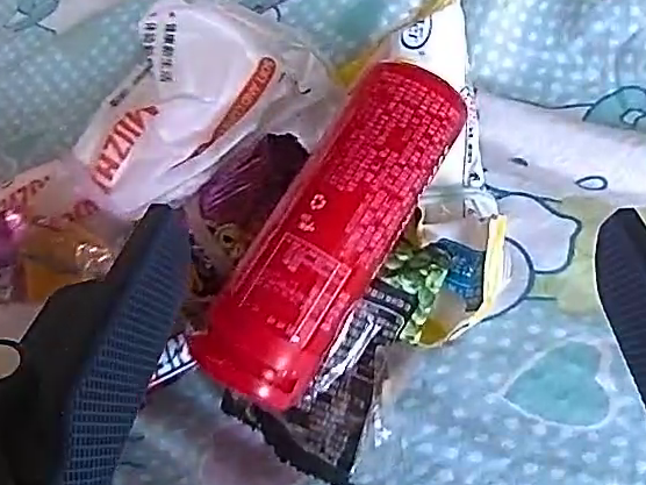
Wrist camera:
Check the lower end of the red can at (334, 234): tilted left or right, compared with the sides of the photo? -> Left
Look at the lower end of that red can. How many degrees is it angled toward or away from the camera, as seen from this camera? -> 7° toward
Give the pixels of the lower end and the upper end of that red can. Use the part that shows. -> (235, 392) and (431, 72)
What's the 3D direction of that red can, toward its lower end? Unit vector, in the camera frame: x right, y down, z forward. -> (-0.52, 0.85, -0.09)
